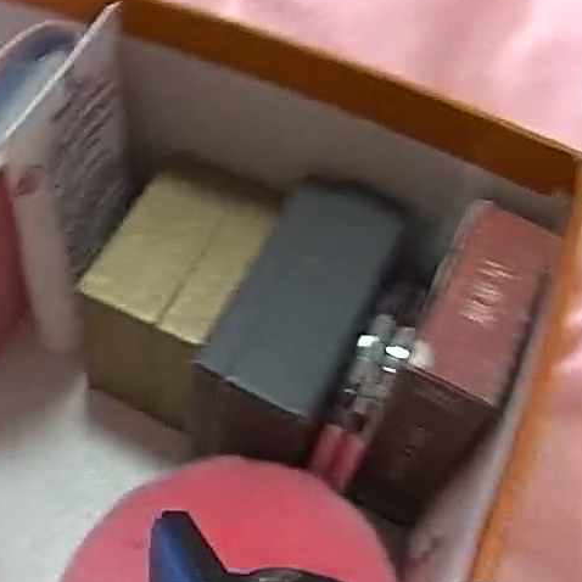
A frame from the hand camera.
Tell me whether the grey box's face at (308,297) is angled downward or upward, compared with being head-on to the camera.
Up.
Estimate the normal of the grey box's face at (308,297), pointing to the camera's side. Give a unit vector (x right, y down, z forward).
(0.05, -0.53, -0.85)
